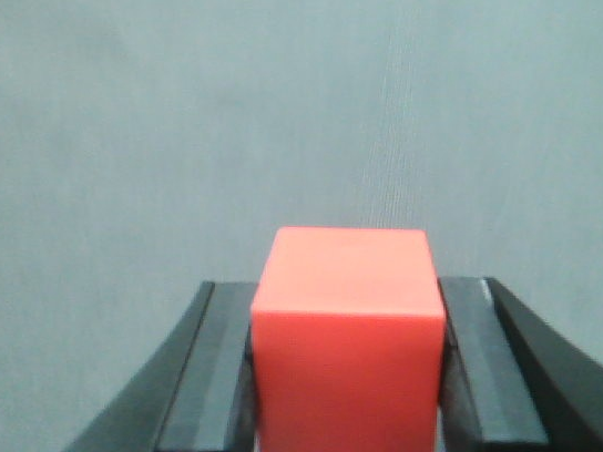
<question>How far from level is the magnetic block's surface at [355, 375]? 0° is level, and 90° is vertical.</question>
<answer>67°.</answer>
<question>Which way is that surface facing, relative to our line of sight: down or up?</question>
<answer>Down.</answer>
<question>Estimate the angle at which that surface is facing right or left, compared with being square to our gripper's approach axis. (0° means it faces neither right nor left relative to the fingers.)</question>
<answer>1° left.</answer>
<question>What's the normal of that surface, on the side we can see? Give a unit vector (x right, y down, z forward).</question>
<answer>[-0.08, 0.44, -0.89]</answer>
